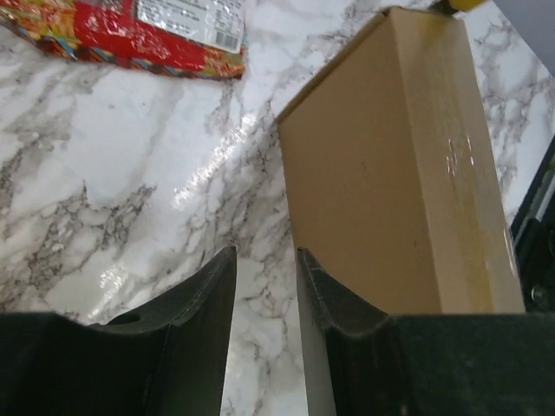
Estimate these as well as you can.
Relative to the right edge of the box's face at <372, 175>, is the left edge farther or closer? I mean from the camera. farther
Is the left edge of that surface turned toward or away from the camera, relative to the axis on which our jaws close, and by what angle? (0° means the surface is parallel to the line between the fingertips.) away from the camera by 67°
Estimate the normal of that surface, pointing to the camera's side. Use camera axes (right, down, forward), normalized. (-0.93, 0.09, -0.36)
